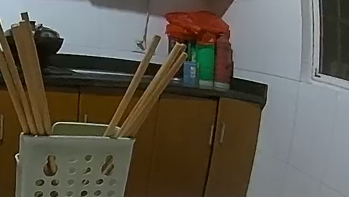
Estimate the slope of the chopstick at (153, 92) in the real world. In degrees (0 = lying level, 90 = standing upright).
63 deg
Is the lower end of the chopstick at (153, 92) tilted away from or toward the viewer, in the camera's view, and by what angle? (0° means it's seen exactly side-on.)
5 deg away
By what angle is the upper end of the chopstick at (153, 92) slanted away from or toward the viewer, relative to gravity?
2 deg toward
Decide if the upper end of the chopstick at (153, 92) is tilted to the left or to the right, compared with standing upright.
Right
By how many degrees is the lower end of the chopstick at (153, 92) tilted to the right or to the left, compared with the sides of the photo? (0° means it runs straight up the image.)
33 deg left
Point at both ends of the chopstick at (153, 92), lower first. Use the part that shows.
(122, 138) and (183, 45)
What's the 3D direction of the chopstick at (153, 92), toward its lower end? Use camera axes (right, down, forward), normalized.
x=-0.58, y=0.81, z=0.07
